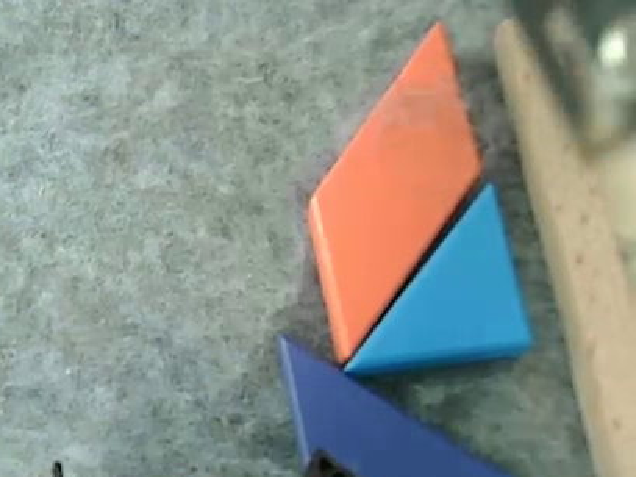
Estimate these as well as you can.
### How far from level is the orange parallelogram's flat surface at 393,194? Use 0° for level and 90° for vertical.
1 degree

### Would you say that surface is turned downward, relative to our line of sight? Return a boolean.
False

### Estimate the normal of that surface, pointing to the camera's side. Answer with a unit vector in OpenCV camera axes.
x=-0.03, y=-0.41, z=-0.91

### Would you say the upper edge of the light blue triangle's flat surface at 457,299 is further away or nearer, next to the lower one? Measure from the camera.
Further away

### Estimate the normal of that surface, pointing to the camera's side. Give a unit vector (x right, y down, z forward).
x=0.00, y=-0.41, z=-0.91

